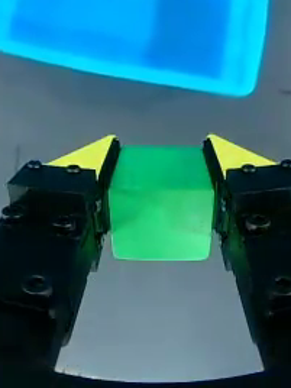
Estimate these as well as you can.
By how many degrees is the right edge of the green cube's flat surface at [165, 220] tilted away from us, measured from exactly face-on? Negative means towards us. -1
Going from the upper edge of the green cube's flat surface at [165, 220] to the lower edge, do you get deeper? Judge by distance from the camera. yes
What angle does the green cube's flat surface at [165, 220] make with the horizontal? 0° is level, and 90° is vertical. 5°
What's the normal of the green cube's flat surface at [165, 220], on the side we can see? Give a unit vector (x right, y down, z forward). x=-0.07, y=0.47, z=-0.88
